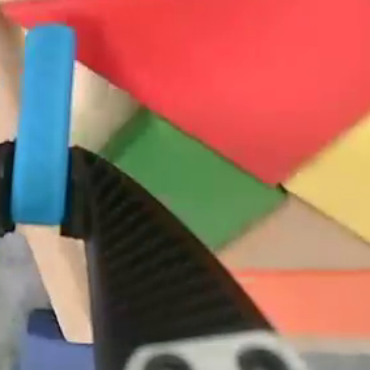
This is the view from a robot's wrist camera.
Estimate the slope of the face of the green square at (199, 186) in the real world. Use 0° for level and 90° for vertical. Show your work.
Normal (right, down, forward): x=0.04, y=0.68, z=-0.73
Up: x=0.01, y=0.69, z=-0.72
Result: 2 degrees.
